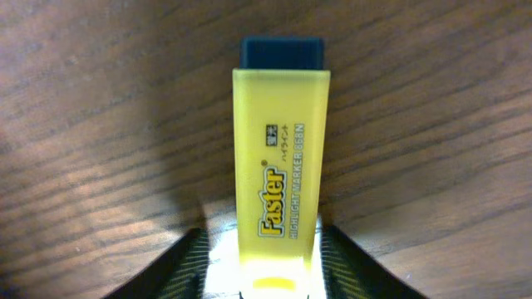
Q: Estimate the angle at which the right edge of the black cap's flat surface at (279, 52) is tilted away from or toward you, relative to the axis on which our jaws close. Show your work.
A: Normal (right, down, forward): x=-0.07, y=0.08, z=-0.99
Line between the fingertips: x=1.00, y=0.01, z=0.00
Result: Toward by 4 deg
